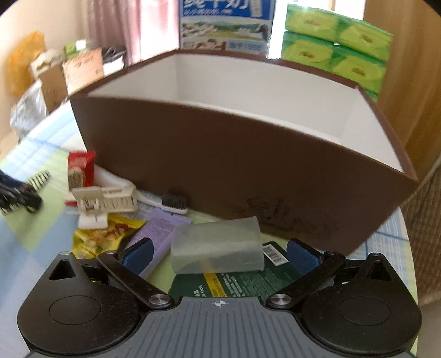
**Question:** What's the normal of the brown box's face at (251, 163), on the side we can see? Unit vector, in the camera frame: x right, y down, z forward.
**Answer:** [-0.36, 0.66, -0.66]

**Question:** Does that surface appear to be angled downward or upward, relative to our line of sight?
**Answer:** down

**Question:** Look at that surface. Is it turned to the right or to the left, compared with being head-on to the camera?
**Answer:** left

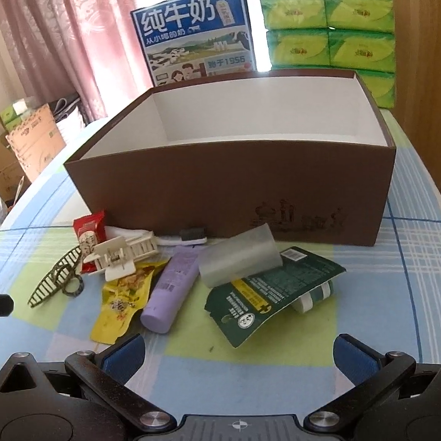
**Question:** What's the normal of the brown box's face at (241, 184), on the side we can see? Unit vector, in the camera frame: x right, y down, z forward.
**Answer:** [-0.25, 0.70, -0.67]

